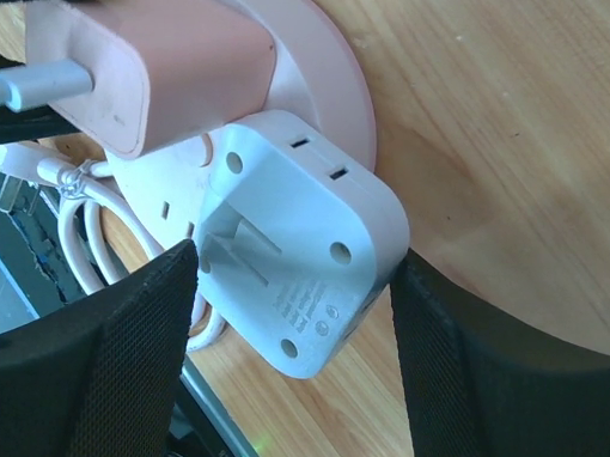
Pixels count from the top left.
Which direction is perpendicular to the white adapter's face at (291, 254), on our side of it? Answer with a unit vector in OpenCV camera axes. x=-0.59, y=0.36, z=-0.72
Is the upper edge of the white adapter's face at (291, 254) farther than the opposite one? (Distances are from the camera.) No.
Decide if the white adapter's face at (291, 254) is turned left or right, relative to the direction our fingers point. Left.
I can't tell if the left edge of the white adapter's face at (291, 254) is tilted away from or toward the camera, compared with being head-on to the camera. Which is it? Away from the camera.
